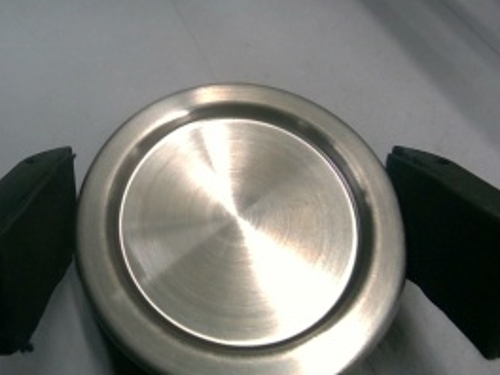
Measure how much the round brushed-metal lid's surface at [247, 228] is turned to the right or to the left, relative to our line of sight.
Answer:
5° right
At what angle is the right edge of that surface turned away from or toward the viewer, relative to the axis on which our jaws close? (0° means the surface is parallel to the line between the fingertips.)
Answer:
2° toward
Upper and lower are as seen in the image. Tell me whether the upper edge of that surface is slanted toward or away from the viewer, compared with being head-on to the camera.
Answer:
away
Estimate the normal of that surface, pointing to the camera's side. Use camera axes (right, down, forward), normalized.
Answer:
x=0.09, y=-0.42, z=-0.90
